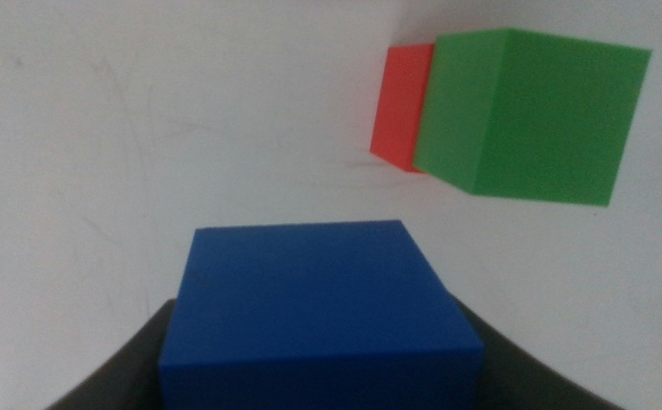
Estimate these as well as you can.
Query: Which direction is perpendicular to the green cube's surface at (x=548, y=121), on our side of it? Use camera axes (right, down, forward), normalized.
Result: [0.19, 0.30, -0.94]
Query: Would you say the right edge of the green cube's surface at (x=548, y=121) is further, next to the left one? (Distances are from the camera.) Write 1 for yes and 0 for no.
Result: 1
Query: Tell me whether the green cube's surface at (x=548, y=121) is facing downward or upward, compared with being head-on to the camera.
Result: down
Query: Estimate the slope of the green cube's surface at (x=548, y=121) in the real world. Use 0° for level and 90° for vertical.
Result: 4°
